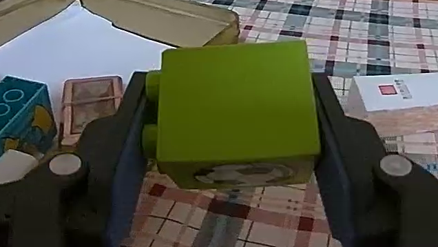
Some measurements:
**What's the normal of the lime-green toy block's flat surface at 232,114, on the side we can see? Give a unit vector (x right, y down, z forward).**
(-0.05, -0.35, -0.94)

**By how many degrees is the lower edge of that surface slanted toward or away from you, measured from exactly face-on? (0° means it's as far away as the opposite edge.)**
Toward me by 22°

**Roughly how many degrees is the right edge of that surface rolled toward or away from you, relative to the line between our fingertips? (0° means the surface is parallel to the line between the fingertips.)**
Toward me by 2°

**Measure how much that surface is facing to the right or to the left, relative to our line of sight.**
To the left by 2°

